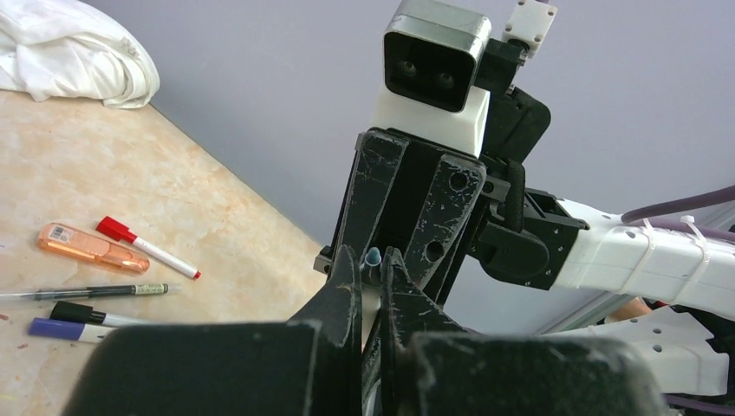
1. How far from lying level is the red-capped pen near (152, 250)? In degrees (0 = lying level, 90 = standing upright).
2 degrees
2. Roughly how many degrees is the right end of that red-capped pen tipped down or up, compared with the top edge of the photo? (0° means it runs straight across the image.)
Down by 29 degrees
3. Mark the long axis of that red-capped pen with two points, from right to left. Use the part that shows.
(199, 276) and (100, 221)
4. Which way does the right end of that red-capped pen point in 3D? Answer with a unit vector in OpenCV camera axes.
x=0.73, y=0.57, z=0.37
